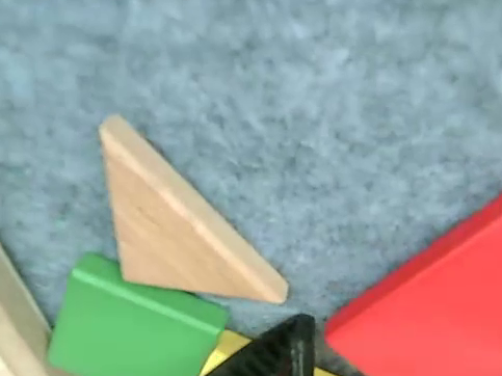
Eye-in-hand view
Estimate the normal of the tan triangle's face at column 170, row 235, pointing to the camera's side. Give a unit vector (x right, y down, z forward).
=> (-0.24, 0.43, -0.87)
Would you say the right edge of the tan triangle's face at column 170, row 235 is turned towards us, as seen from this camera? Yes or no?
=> yes
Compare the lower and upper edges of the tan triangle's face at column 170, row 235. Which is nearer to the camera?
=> upper
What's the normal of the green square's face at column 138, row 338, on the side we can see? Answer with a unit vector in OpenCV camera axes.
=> (-0.23, 0.45, -0.86)
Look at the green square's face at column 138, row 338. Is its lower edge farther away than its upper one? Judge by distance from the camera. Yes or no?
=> yes
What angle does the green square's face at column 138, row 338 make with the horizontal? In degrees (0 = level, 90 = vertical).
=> 2°
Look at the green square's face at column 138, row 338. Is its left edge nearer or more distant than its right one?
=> more distant
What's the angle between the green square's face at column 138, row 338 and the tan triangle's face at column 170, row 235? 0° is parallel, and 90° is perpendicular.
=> 1°
